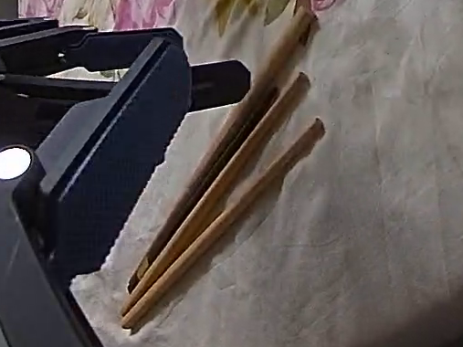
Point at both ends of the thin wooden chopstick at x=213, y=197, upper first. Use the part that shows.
x=306, y=76 and x=122, y=314
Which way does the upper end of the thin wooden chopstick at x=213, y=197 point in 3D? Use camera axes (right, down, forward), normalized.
x=0.48, y=-0.64, z=-0.60
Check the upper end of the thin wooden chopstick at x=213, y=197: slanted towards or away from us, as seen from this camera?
Towards
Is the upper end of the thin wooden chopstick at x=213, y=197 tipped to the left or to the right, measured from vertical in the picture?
Right
